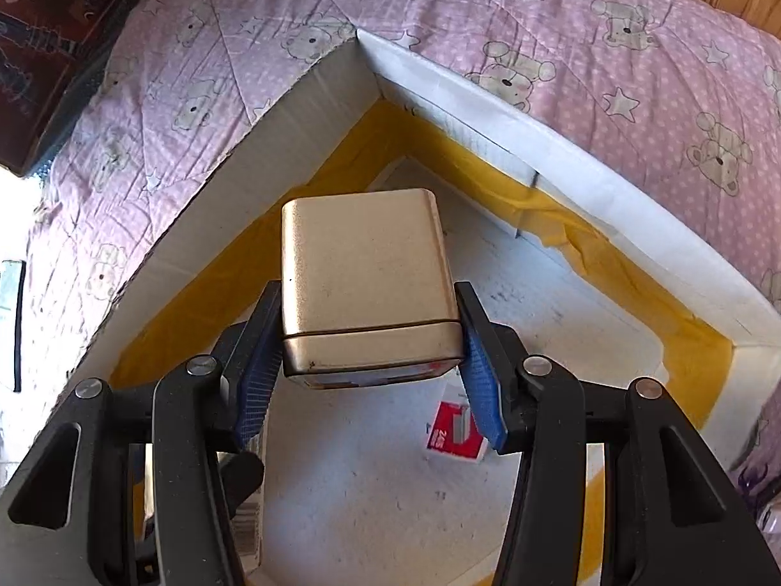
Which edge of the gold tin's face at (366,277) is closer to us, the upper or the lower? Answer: the lower edge
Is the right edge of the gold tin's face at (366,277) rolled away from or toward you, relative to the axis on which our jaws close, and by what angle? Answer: 0°
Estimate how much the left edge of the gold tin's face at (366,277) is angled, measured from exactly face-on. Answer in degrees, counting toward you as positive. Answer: 0
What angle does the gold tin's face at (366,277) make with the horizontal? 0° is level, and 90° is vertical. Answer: 19°
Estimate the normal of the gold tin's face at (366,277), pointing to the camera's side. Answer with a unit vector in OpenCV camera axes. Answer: (0.05, -0.33, -0.94)
